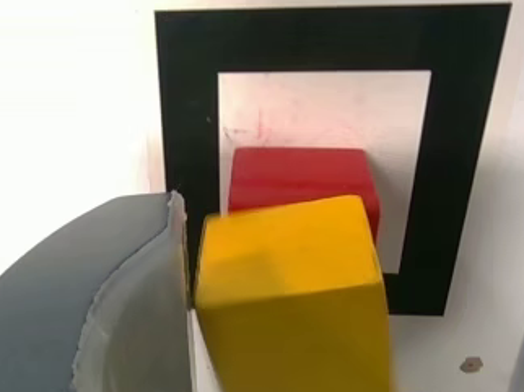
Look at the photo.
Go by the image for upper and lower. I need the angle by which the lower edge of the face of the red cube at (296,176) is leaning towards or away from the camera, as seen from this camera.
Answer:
63° towards
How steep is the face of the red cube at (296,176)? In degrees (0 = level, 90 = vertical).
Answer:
89°
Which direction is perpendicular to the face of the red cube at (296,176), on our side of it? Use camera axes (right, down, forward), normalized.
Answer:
x=0.02, y=-0.88, z=-0.48
